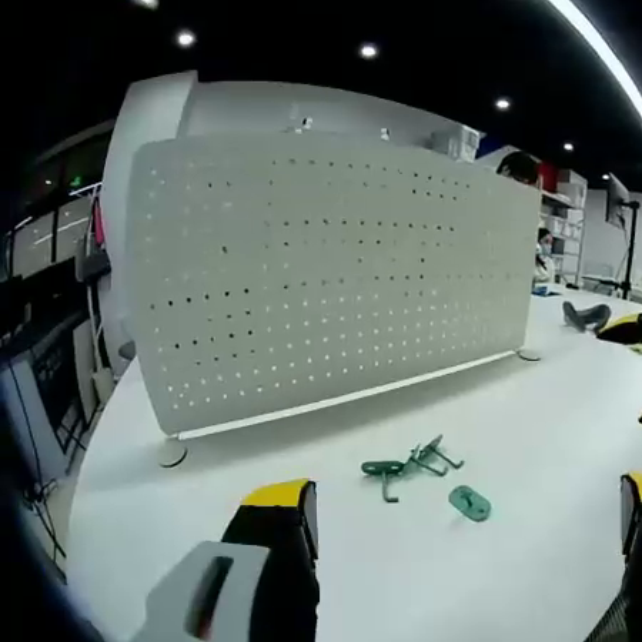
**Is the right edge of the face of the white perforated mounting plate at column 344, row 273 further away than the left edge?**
yes

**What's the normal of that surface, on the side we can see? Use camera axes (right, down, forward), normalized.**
(0.28, 0.24, -0.93)

